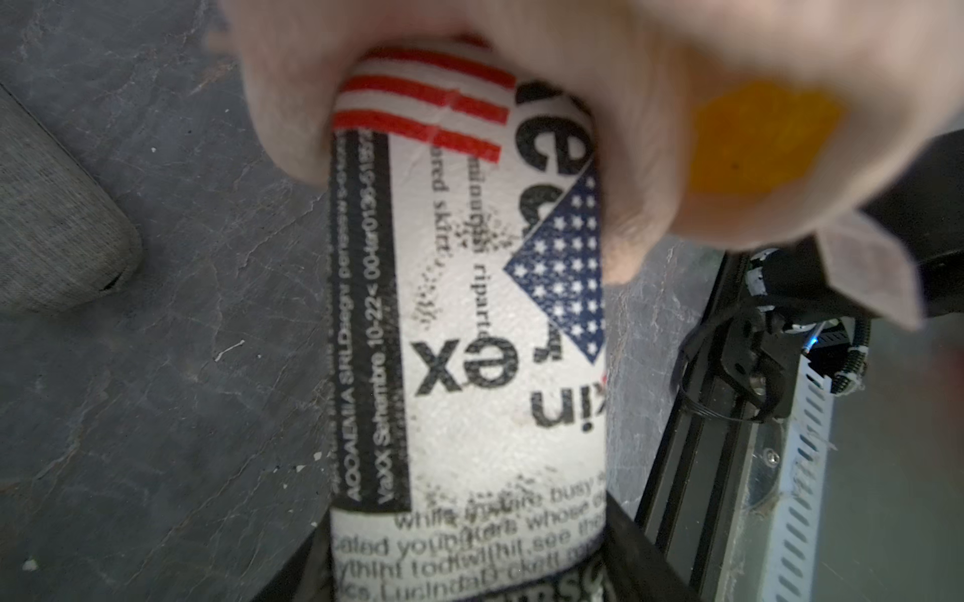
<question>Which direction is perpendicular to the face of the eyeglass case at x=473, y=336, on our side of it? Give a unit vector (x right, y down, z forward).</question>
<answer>[0.19, -0.02, -0.98]</answer>
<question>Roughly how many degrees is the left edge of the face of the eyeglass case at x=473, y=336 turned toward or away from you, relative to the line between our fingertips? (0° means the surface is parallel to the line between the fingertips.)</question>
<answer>Toward me by 11 degrees.</answer>
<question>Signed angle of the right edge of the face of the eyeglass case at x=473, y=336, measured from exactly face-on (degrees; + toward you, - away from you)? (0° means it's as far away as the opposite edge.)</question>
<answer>-10</answer>
